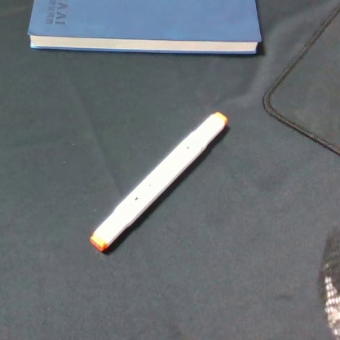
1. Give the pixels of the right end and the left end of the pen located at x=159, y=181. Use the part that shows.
x=226, y=117 and x=93, y=245
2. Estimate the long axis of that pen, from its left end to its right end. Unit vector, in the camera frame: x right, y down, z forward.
[0.65, -0.64, 0.41]
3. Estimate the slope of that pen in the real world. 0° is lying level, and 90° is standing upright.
2 deg
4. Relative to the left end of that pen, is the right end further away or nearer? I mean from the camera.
further away
